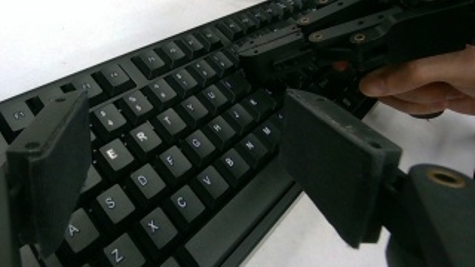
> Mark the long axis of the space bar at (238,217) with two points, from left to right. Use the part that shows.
(187,265) and (287,170)
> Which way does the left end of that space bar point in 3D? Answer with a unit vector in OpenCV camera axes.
(-0.59, 0.42, -0.69)
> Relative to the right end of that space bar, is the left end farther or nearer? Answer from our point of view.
nearer
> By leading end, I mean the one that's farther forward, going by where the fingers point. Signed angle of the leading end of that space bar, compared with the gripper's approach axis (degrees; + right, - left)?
48
